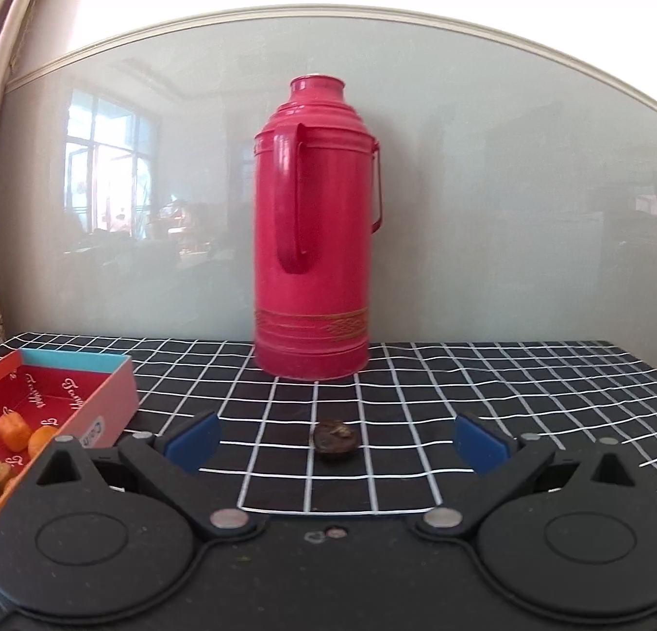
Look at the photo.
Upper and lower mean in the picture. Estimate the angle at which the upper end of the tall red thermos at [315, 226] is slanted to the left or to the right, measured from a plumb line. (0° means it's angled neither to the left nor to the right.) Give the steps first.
Ends: upper [322, 75]; lower [312, 380]
Axis, lower to upper (right, down, forward): [0.03, -0.95, -0.31]
Up: [0.02, -0.96, -0.28]
Result: 1° right.
